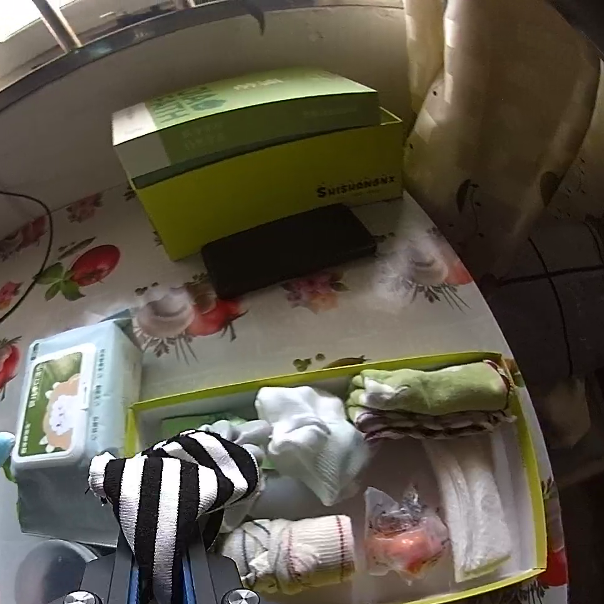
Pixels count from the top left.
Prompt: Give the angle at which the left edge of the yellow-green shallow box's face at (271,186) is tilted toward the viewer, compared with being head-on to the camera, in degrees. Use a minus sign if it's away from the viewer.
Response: 22

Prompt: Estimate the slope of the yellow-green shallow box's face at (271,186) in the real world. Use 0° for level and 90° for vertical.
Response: 90°

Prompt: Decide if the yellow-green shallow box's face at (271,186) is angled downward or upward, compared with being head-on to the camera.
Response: down

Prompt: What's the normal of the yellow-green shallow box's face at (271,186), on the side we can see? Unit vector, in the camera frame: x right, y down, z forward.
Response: x=0.34, y=0.72, z=-0.61

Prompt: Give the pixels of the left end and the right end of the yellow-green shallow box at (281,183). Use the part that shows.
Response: (152,226) and (414,157)

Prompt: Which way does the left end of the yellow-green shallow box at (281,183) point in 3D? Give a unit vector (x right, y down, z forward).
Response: x=-0.94, y=0.30, z=-0.17

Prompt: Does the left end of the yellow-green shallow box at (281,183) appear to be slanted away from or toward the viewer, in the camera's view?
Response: toward

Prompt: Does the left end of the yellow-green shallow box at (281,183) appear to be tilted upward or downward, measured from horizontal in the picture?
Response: down

